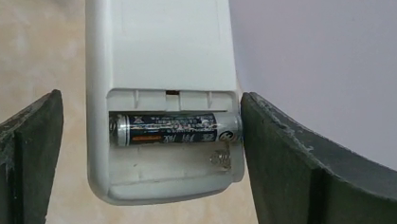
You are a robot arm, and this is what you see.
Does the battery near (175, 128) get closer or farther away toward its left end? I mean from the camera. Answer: Closer
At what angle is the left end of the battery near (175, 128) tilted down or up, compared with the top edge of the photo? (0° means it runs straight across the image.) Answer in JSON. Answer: {"direction": "up", "degrees": 1}
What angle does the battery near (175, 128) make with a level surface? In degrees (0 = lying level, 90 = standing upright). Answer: 18°
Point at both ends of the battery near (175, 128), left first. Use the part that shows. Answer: (109, 127) and (241, 128)
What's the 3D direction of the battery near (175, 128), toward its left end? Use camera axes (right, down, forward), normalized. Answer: x=-0.87, y=-0.02, z=-0.49
